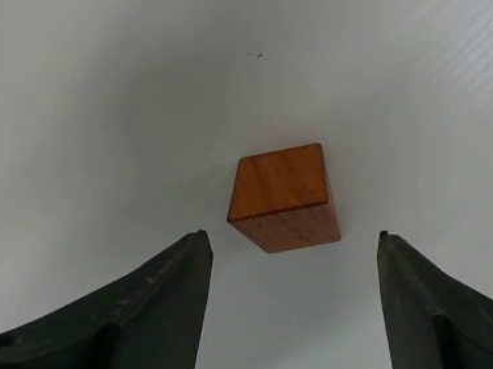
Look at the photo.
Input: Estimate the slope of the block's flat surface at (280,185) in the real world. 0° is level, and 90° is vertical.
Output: 87 deg.
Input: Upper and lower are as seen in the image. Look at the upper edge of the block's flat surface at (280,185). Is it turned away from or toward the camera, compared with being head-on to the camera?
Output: Away.
